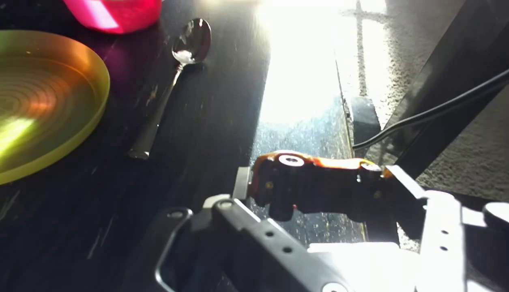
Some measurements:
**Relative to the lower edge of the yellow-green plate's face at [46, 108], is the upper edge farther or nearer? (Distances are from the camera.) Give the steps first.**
Normal (right, down, forward): x=0.14, y=-0.61, z=-0.78
Result: Farther

